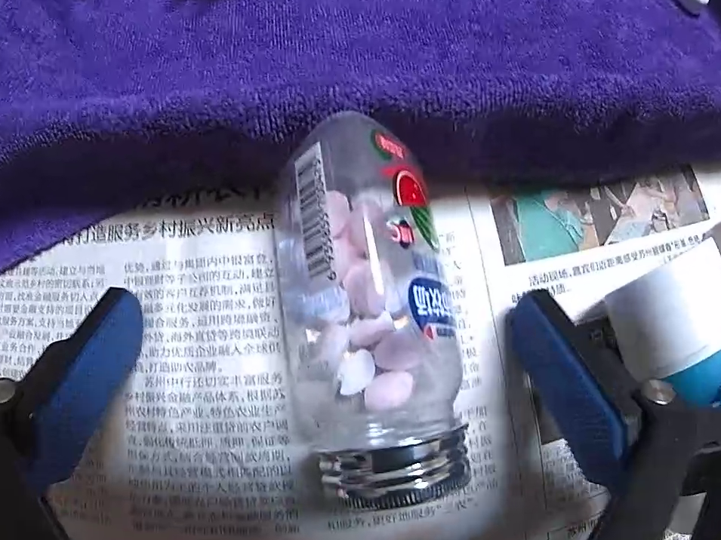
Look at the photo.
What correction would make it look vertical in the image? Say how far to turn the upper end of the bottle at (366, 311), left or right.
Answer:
Turn it right by 9 degrees.
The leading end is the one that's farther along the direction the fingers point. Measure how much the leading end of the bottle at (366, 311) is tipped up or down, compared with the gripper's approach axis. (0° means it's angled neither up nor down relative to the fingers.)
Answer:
Up by 54 degrees.
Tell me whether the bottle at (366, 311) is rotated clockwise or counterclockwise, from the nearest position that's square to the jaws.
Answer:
Counterclockwise.
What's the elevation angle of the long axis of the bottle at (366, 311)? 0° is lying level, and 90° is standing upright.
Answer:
7 degrees.
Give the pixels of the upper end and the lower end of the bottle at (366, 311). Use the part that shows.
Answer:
(333, 113) and (397, 506)
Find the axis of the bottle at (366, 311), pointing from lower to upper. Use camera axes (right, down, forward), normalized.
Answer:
x=-0.16, y=-0.98, z=0.12
